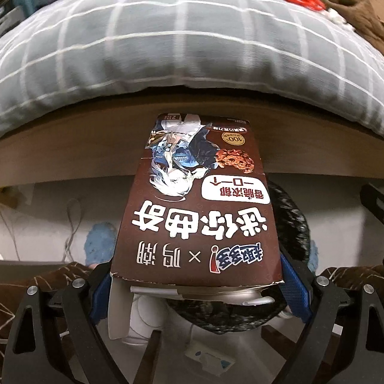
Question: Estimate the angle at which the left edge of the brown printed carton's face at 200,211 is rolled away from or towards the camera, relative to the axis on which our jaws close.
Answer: 4 deg towards the camera

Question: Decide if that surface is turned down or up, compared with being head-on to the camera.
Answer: up

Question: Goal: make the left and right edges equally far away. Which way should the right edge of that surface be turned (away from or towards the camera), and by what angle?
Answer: turn it 6 deg towards the camera

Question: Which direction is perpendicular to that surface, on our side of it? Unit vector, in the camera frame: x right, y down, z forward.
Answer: [0.05, -0.60, -0.80]

